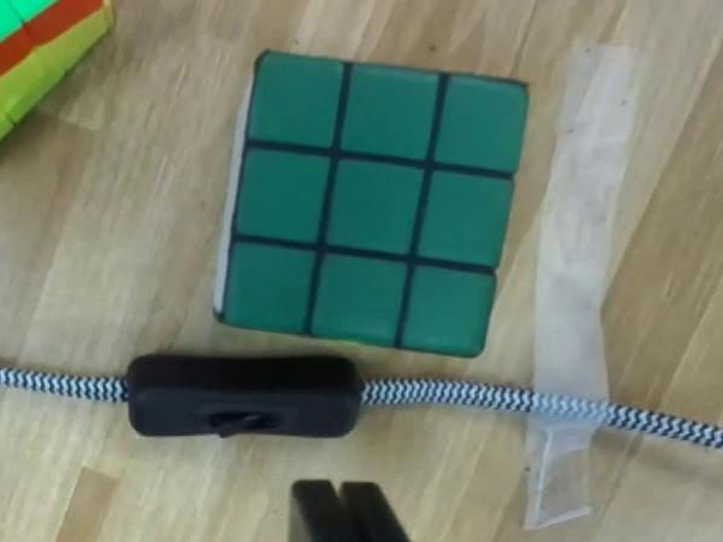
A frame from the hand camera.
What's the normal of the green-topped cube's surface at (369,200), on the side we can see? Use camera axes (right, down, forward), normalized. x=0.23, y=-0.02, z=-0.97
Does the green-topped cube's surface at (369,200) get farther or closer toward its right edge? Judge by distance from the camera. Farther.
